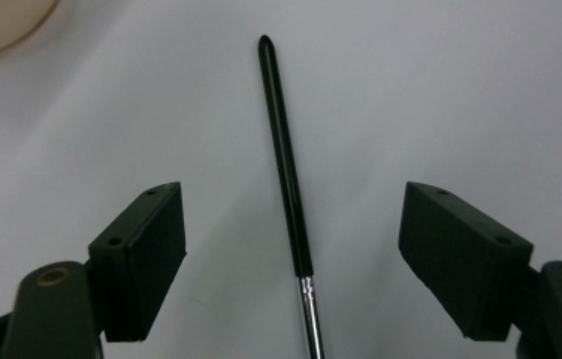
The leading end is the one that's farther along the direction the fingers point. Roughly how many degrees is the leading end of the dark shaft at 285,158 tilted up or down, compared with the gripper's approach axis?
Up by 68 deg

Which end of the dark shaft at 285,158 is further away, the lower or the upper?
The upper end

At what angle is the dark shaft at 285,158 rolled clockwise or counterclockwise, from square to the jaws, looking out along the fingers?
Counterclockwise by 10 deg

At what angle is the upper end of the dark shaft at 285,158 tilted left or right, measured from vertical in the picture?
Left by 10 deg

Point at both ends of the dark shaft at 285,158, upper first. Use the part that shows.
263,36 and 305,276

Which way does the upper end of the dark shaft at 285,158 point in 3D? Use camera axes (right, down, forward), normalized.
x=-0.17, y=-0.98, z=0.08

